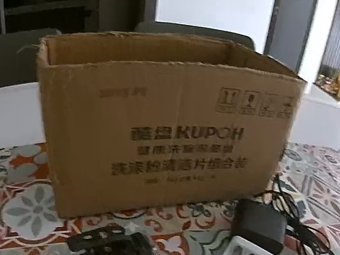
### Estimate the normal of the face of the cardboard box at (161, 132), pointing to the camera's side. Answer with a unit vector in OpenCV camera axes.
(0.31, 0.48, -0.82)

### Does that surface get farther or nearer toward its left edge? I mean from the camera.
Nearer

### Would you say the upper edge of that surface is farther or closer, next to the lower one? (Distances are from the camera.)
Closer

